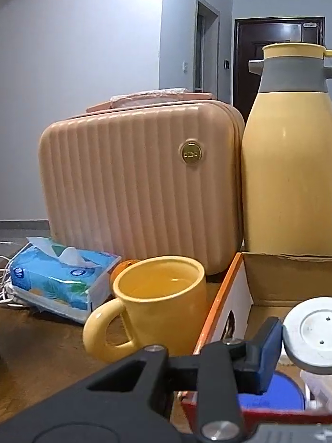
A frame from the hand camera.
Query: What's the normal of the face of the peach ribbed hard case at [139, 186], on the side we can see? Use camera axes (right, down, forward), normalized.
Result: x=-0.35, y=0.32, z=-0.88
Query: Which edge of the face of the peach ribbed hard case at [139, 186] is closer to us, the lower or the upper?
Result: upper
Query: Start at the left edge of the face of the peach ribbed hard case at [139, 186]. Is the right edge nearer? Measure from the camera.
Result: yes
